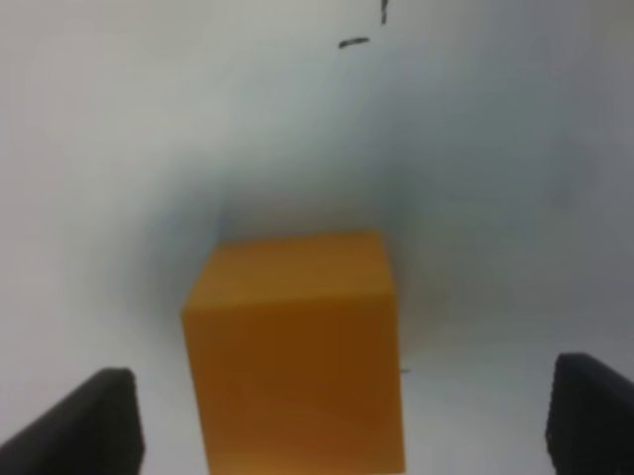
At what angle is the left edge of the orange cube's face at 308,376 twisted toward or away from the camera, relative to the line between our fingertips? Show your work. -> Normal (right, down, forward): [0.08, 0.22, -0.97]
Line between the fingertips: [1.00, 0.01, 0.03]
Result: 3° toward
